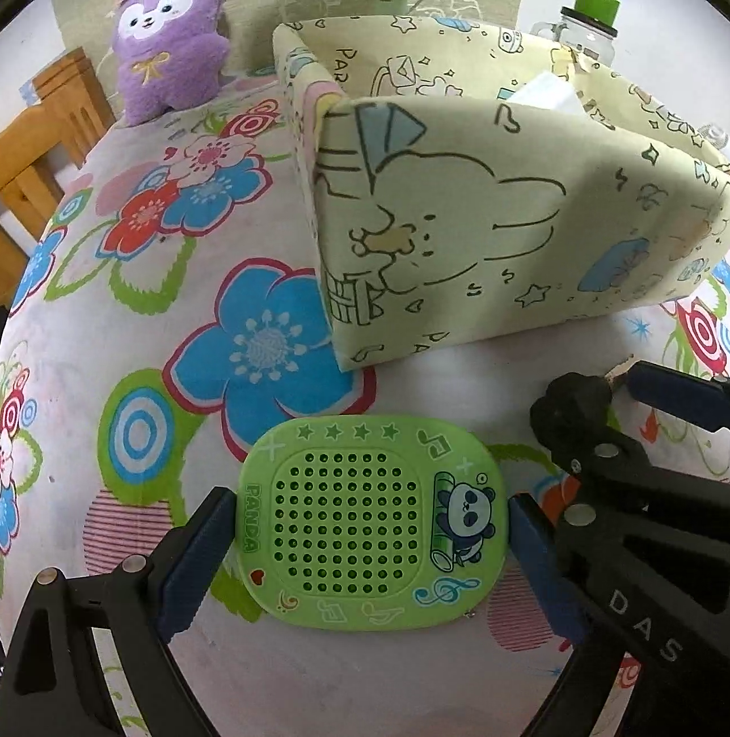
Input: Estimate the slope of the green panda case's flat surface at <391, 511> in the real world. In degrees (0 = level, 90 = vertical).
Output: 2 degrees
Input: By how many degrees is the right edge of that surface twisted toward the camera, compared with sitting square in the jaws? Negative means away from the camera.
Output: 2
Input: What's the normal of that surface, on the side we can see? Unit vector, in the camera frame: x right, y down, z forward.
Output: (-0.02, -0.43, -0.90)
